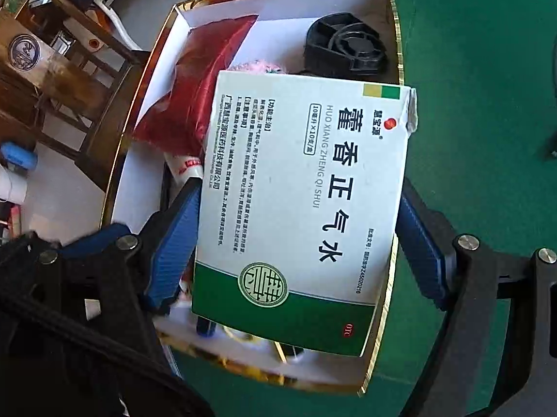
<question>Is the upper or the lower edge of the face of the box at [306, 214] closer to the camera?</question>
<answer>the upper edge</answer>
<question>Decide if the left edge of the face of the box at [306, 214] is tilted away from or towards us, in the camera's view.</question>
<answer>away</answer>
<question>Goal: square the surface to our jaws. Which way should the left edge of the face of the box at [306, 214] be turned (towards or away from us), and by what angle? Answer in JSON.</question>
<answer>{"turn": "towards", "degrees": 14}</answer>
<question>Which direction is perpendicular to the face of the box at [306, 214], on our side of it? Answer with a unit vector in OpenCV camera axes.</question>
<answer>x=-0.29, y=0.14, z=-0.95</answer>
